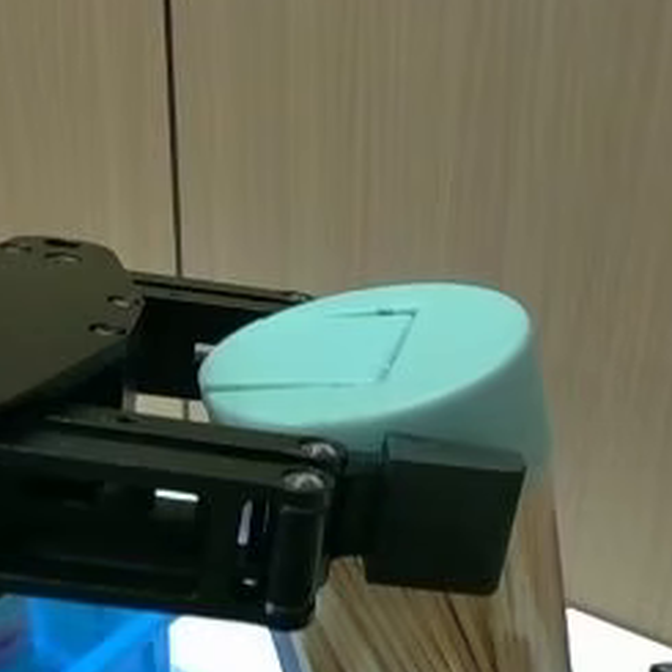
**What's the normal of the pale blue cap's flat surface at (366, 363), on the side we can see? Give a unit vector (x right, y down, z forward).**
x=-0.16, y=-0.91, z=-0.37

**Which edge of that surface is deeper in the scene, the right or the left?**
Left.

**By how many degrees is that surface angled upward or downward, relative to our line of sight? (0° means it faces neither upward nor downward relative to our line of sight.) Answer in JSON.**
{"direction": "up", "degrees": 66}

